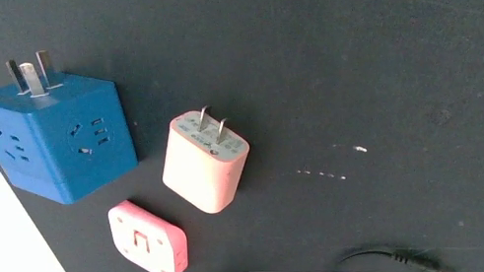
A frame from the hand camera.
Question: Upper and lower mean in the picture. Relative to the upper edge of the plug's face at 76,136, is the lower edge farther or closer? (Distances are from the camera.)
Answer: farther

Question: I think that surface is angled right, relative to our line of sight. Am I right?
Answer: yes

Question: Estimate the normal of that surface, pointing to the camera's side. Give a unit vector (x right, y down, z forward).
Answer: x=0.81, y=0.16, z=-0.57

